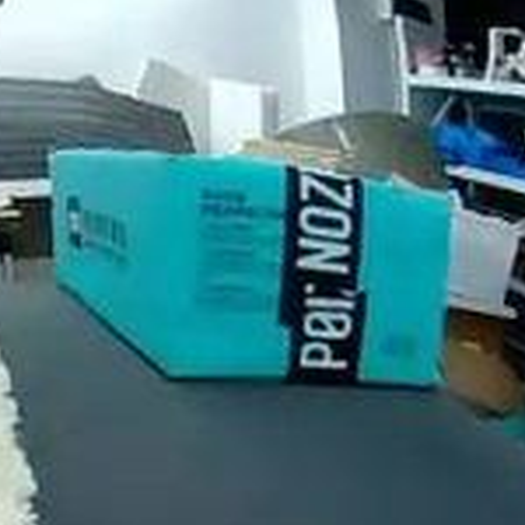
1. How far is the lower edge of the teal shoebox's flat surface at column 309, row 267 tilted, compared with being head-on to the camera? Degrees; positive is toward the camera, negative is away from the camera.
-13
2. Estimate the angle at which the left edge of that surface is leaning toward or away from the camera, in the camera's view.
30° toward the camera
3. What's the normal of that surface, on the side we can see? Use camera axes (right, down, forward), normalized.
(0.45, 0.18, -0.88)
